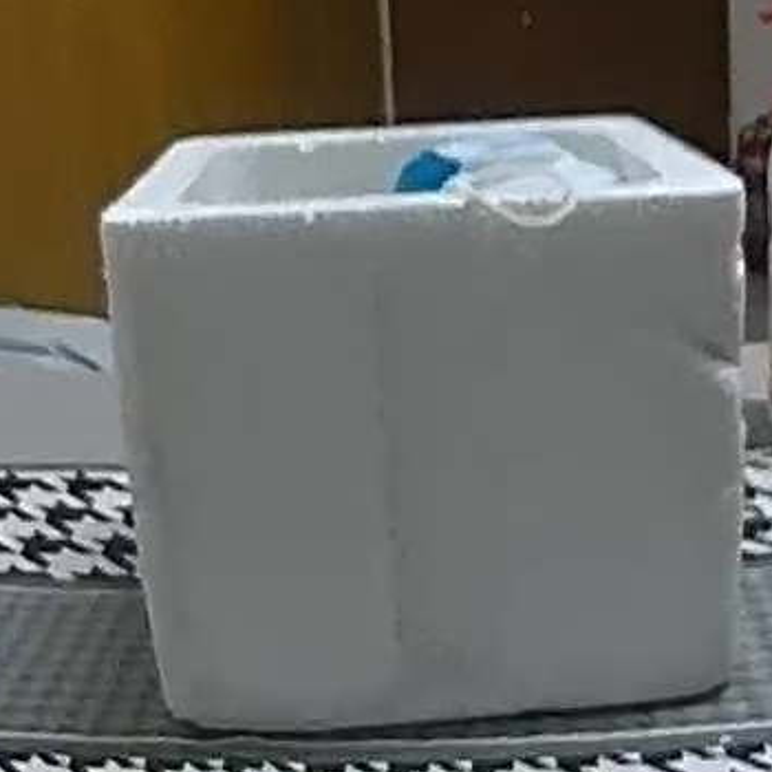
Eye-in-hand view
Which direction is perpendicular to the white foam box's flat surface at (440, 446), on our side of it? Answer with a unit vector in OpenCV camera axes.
[-0.01, 0.30, -0.95]
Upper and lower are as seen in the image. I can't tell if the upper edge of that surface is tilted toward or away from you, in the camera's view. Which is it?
Toward me.
